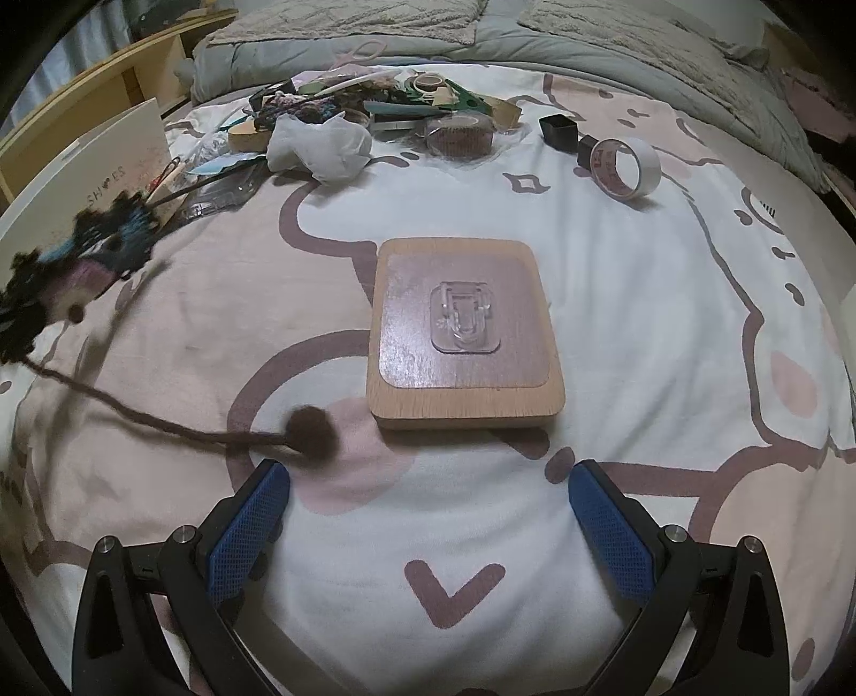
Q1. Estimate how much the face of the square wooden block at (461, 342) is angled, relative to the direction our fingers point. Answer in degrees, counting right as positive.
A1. -1

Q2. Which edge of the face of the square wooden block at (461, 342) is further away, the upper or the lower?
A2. Upper

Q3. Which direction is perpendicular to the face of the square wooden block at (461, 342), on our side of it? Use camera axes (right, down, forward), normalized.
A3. [-0.01, -0.48, -0.88]

